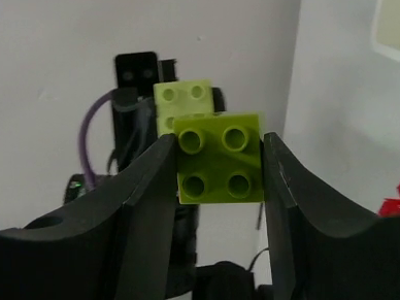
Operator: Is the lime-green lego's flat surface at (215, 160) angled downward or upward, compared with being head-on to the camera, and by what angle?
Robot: 11° downward
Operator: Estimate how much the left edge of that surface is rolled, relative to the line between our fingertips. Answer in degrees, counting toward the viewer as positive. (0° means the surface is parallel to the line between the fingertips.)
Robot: -4
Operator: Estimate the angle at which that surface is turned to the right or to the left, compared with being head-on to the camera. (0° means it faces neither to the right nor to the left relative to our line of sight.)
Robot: 8° to the left
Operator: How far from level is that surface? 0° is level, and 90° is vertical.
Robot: 77°
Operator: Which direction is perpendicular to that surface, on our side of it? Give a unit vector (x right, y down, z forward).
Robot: (-0.17, 0.16, -0.97)
